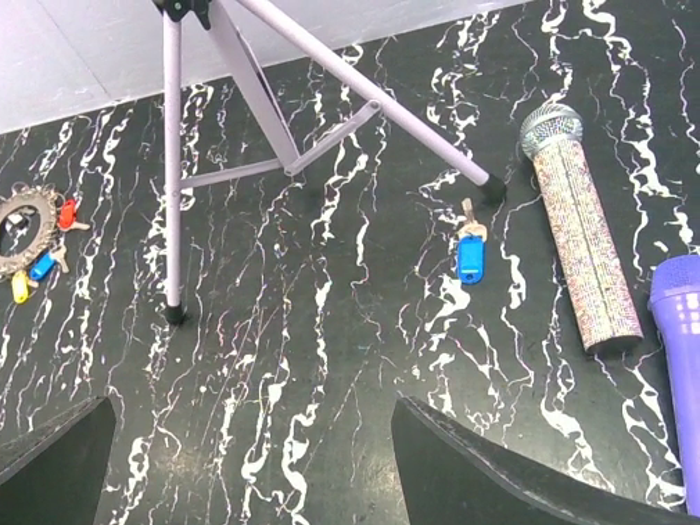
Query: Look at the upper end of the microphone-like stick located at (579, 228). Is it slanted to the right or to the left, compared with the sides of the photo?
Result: left
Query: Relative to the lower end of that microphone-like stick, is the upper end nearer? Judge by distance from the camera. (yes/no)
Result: no
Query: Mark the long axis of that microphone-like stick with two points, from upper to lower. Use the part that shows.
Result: (541, 106) and (617, 349)
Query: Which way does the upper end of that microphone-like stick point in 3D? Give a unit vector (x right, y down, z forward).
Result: [-0.10, -0.85, 0.51]
